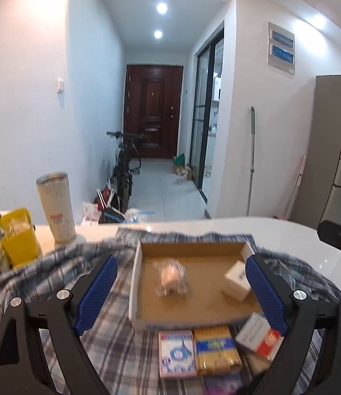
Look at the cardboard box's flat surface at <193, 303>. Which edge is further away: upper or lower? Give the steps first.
Normal (right, down, forward): x=0.05, y=-0.88, z=-0.47
Result: The upper edge
